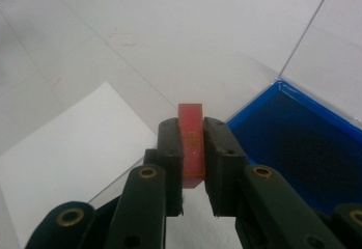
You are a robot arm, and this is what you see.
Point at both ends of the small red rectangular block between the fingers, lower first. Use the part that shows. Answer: <195, 188> and <190, 103>
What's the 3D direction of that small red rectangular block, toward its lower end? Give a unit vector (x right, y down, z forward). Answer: x=0.04, y=0.89, z=-0.45
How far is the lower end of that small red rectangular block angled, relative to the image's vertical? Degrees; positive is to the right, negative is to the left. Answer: 4
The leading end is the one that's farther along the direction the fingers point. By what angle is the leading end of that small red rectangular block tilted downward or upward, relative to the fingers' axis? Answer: Up by 45 degrees.
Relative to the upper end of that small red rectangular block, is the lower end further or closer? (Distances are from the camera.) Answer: Closer.
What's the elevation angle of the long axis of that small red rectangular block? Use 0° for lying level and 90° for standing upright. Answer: 3 degrees.
